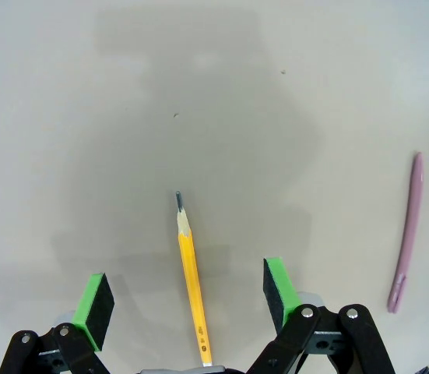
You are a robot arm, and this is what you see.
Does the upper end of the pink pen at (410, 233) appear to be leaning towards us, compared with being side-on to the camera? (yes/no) yes
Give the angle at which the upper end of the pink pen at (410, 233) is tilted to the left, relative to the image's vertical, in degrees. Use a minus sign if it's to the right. -10
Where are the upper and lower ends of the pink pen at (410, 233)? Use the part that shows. (418, 152) and (390, 312)
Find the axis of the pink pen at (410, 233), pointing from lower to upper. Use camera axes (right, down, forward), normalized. (-0.17, -0.93, -0.34)
